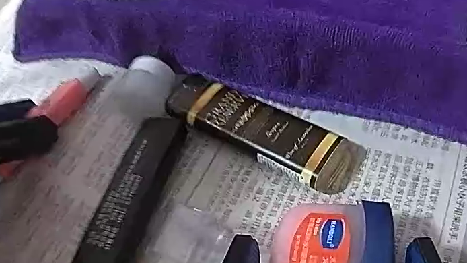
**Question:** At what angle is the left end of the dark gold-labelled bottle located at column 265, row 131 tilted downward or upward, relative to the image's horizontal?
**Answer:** 26° up

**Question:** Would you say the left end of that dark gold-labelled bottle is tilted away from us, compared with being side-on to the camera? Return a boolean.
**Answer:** true

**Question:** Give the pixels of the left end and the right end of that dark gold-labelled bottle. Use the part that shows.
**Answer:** column 175, row 88 and column 355, row 174

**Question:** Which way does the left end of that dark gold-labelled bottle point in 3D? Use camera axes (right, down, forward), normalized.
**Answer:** (-0.76, -0.38, 0.53)

